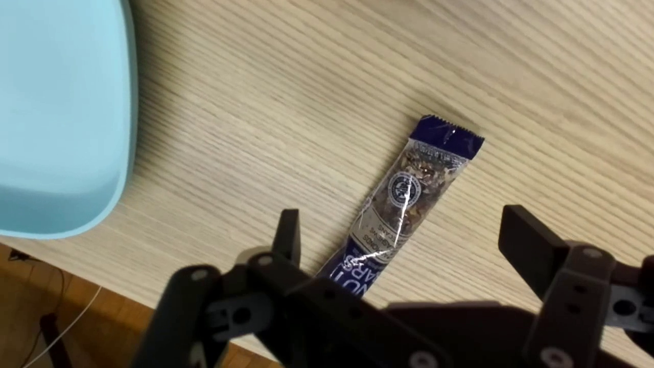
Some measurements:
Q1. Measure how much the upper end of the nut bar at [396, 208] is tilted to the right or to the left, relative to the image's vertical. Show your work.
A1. Ends: upper [456, 121]; lower [338, 291]
Result: Right by 35 deg

